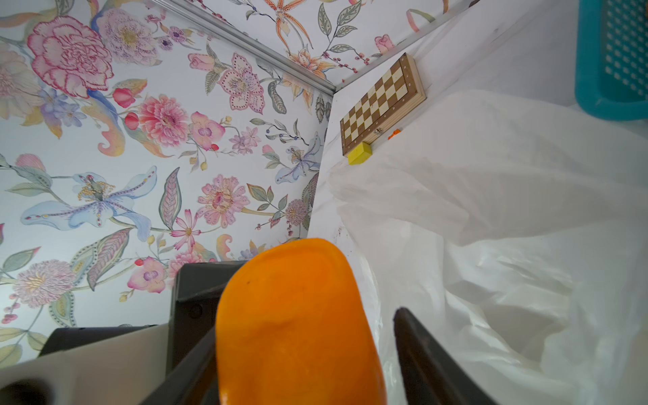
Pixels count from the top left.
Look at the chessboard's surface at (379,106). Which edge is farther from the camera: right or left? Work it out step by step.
Normal (right, down, forward): [-0.83, -0.19, -0.53]
Result: Left

